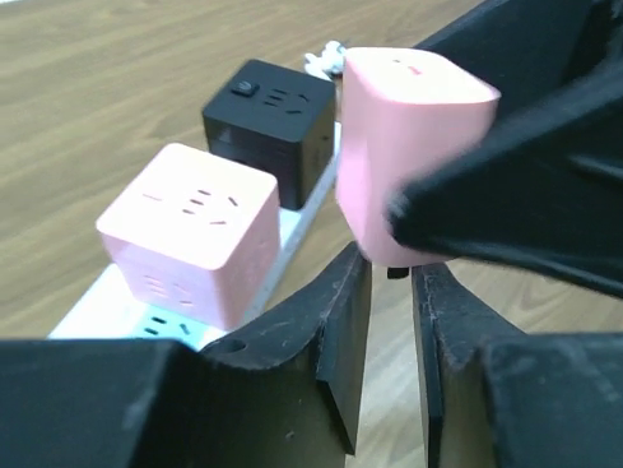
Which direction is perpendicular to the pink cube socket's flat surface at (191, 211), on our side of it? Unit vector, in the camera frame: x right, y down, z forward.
[0.02, -0.57, -0.82]
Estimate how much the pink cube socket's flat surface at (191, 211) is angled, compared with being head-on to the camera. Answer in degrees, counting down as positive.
-38
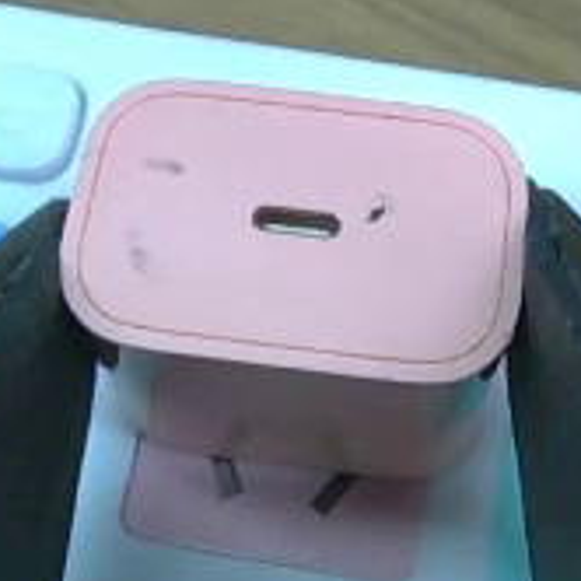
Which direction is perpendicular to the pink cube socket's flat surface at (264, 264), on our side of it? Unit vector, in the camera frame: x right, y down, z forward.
[0.02, -0.26, -0.97]
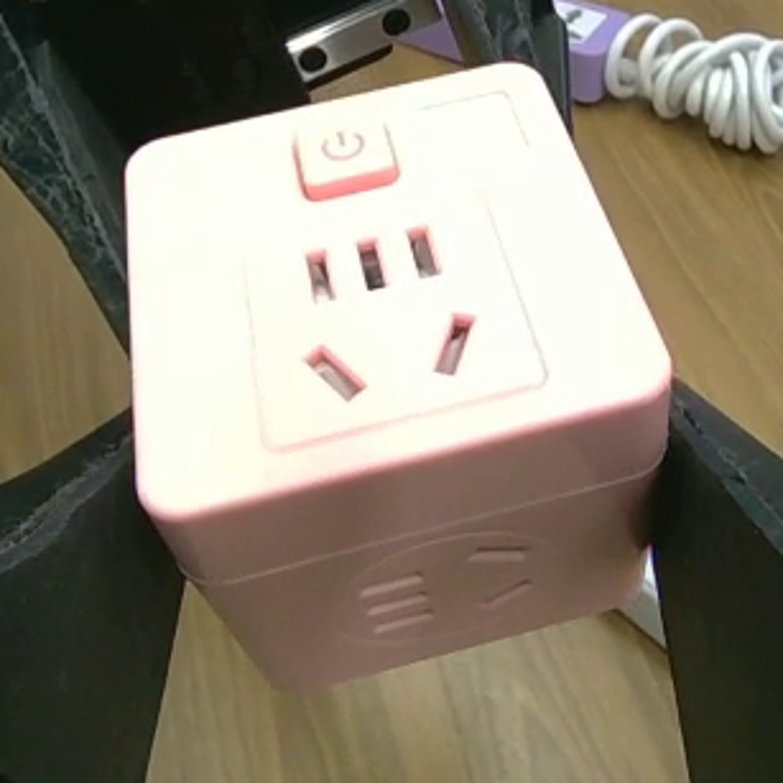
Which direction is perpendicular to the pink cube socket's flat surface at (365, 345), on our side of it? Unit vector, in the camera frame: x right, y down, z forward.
[-0.08, -0.50, -0.86]
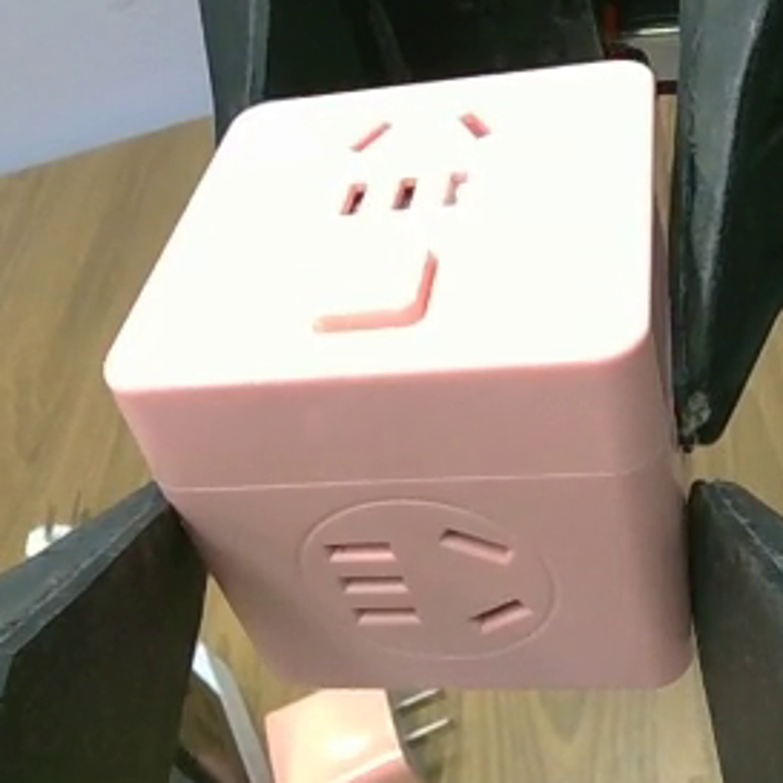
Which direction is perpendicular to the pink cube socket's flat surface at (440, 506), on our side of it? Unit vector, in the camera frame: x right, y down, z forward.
[-0.18, 0.64, -0.75]
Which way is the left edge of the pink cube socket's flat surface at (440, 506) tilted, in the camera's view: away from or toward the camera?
away
